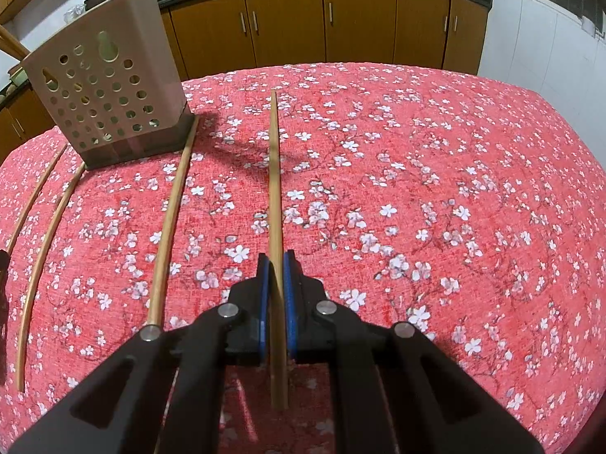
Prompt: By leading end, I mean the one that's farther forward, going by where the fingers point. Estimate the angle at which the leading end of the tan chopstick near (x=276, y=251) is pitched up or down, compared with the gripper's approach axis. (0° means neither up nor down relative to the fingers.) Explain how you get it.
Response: Ends: upper (x=273, y=89); lower (x=279, y=409)
Axis, lower to upper (right, down, forward): [-0.08, -0.83, 0.56]
Fingers: [-0.10, -0.36, 0.93]
Result: up by 35 degrees

